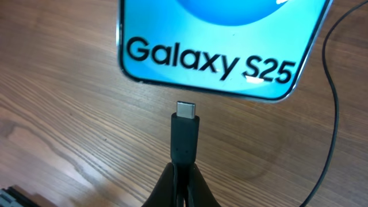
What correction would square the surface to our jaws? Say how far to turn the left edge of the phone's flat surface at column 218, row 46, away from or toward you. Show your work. Normal (right, down, forward): x=-0.04, y=0.38, z=-0.92
Line between the fingertips: x=1.00, y=0.01, z=0.00
Result: Turn it toward me by 3 degrees.
